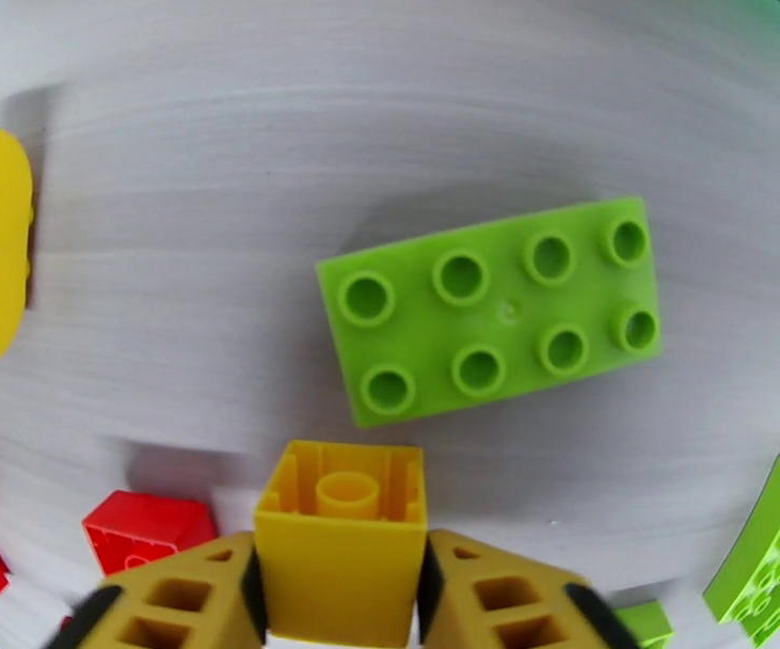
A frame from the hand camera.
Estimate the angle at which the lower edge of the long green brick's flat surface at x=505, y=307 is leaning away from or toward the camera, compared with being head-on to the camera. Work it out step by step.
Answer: Normal (right, down, forward): x=-0.06, y=0.17, z=-0.98
Result: away by 8°
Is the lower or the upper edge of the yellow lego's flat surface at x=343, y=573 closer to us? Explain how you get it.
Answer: Normal (right, down, forward): x=-0.02, y=0.15, z=-0.99
Result: upper
